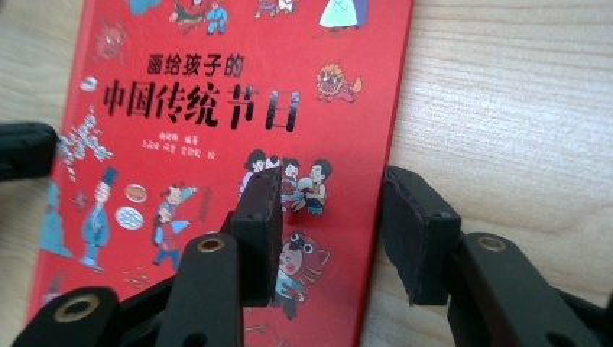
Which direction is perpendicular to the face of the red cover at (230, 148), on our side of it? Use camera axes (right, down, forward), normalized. x=-0.34, y=-0.09, z=-0.94
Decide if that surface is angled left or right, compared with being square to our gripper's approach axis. Left
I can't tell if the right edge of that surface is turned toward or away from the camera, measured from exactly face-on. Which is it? Toward
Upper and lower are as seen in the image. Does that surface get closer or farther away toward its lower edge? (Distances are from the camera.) Closer
